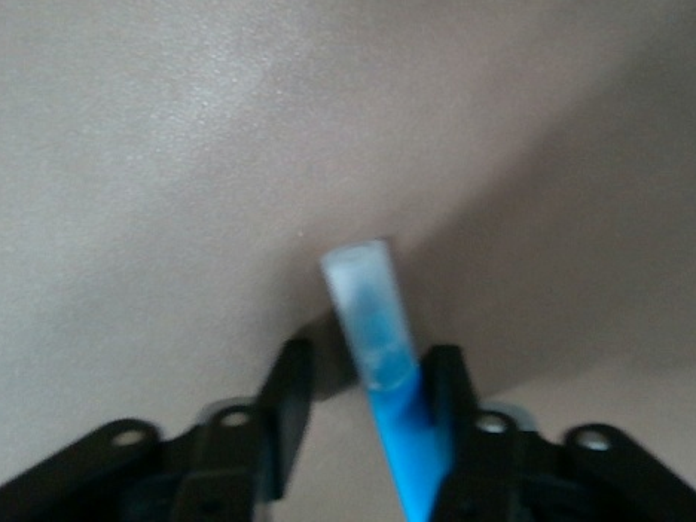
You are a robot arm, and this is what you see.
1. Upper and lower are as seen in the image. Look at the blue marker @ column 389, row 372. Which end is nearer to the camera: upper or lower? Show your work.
Ends: upper column 351, row 244; lower column 432, row 518
Axis, lower to upper (right, down, forward): (-0.28, -0.94, -0.21)
Result: upper
